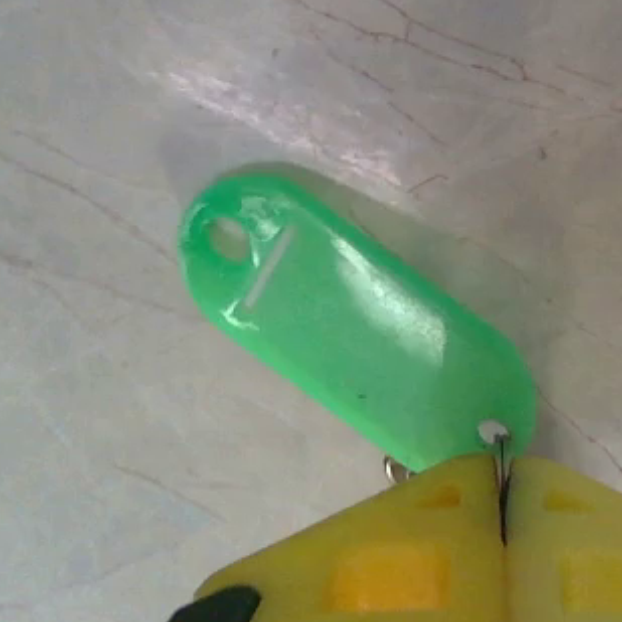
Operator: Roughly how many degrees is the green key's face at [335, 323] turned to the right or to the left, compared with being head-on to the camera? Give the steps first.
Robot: Normal (right, down, forward): [-0.32, 0.46, -0.83]
Result: to the left by 19 degrees
